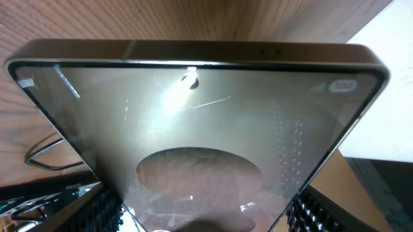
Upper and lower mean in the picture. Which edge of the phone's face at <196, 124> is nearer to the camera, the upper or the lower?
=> the upper edge
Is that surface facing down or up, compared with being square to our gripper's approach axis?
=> down
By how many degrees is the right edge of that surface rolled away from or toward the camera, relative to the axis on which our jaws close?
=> toward the camera by 3 deg
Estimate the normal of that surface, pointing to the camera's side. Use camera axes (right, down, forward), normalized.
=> (-0.07, 0.65, -0.75)
